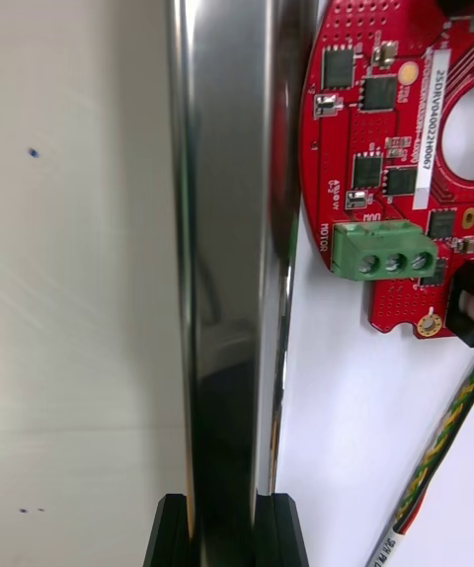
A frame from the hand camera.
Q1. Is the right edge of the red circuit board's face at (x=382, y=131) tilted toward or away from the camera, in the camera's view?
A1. away

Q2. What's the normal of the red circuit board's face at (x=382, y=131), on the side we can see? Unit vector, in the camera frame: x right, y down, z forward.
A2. (0.12, 0.32, -0.94)

